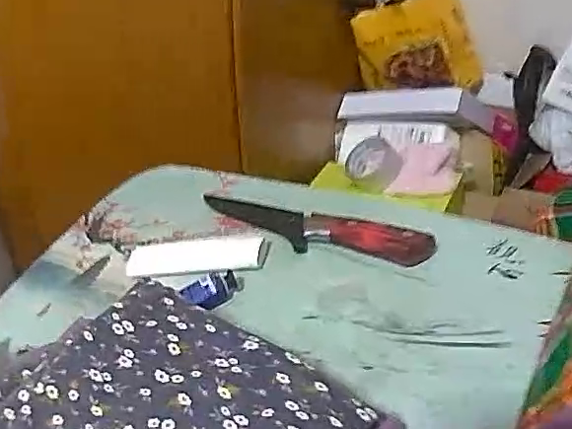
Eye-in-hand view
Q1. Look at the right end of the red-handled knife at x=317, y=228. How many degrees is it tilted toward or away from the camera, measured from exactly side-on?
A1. 36° toward

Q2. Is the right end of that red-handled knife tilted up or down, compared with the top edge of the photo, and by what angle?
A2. 12° down

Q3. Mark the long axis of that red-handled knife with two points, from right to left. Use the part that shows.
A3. x=435, y=254 and x=201, y=205

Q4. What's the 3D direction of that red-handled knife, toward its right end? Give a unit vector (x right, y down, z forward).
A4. x=0.78, y=0.17, z=-0.61

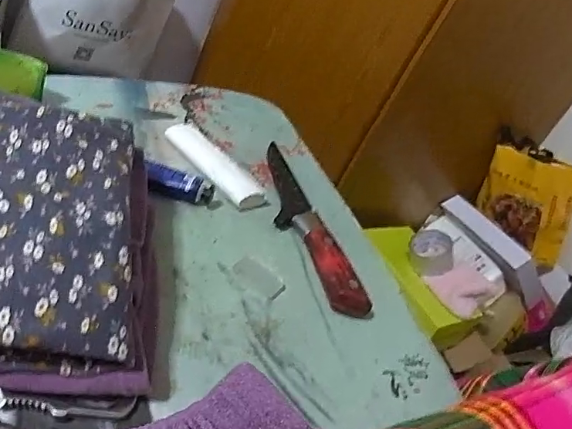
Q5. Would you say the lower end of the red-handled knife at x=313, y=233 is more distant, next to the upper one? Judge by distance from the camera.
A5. no

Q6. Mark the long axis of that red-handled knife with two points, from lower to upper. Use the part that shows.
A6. x=360, y=320 and x=264, y=146

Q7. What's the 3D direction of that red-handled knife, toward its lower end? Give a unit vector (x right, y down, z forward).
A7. x=0.30, y=0.59, z=-0.75

